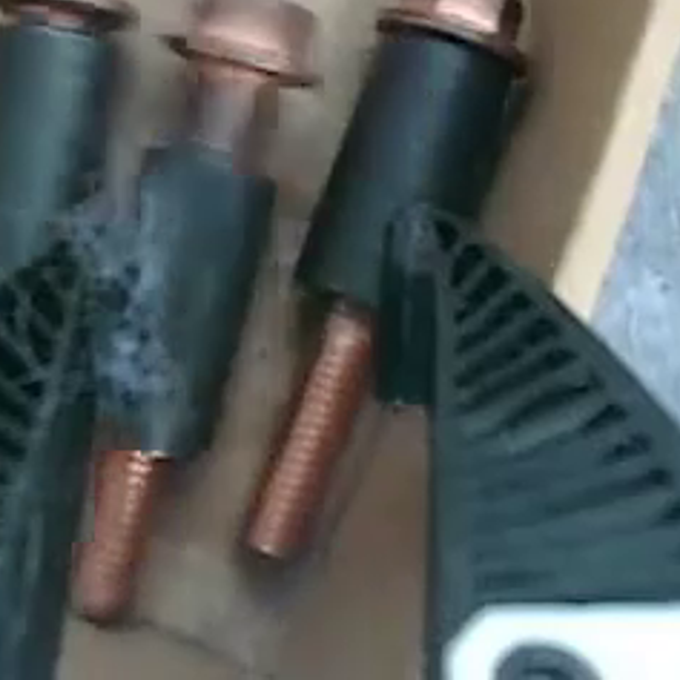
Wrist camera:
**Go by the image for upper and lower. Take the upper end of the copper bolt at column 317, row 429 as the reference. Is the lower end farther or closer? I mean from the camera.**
Farther

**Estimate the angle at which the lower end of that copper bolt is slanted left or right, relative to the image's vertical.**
Left by 21°

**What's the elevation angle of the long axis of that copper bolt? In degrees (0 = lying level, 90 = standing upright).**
8°

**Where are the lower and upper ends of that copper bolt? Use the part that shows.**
column 268, row 556 and column 364, row 310

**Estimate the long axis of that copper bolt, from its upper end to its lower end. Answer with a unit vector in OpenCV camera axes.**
(-0.38, 0.92, 0.08)

